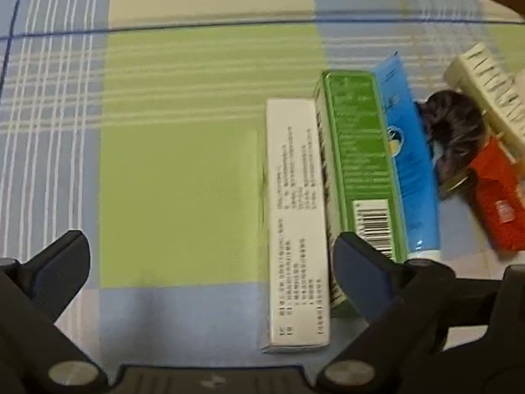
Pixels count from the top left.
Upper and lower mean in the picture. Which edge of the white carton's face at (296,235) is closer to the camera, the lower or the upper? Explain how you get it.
Normal (right, down, forward): x=0.03, y=-0.37, z=-0.93
Result: the lower edge
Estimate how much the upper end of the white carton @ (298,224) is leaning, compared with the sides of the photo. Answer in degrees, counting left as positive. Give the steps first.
Ends: upper (291,98); lower (300,350)
Result: 2
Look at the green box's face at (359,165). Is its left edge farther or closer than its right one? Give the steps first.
Normal (right, down, forward): x=0.09, y=-0.36, z=-0.93
Result: closer
